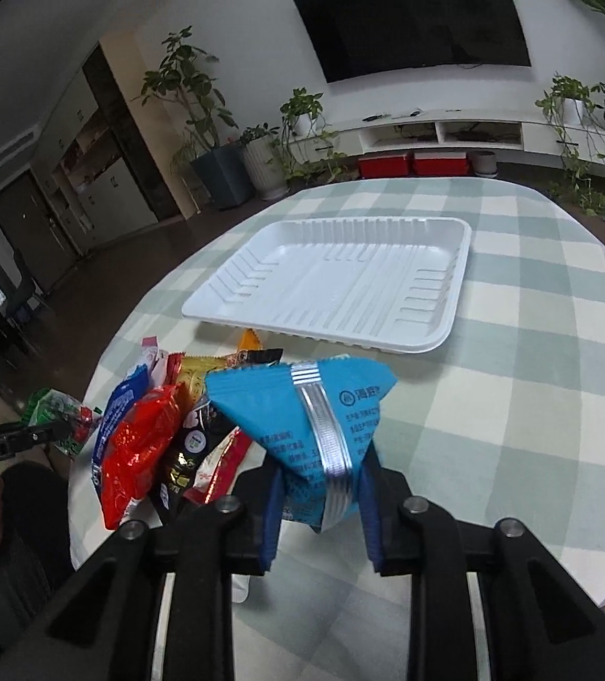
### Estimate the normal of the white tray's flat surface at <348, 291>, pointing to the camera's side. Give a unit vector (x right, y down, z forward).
x=-0.32, y=-0.69, z=-0.65

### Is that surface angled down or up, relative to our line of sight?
up

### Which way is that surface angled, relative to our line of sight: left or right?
left

